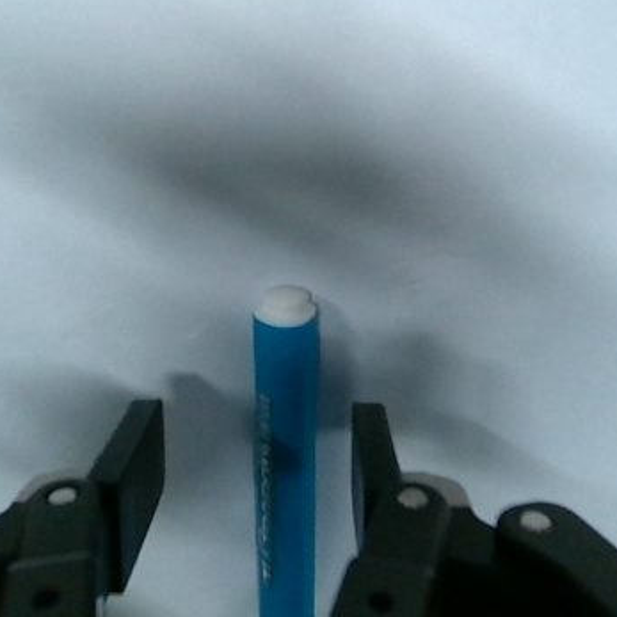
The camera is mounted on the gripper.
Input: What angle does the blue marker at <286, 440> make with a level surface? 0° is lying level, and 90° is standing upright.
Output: 1°
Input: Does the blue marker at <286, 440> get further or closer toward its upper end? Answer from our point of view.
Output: closer
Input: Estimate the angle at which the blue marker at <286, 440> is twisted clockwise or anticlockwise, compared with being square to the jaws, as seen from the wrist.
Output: 0°
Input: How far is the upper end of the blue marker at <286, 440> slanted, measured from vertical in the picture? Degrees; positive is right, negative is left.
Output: -1
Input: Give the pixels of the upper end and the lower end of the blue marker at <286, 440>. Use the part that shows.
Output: <284, 287> and <288, 616>
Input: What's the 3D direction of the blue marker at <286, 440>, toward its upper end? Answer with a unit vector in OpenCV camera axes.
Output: x=0.00, y=-0.94, z=-0.35
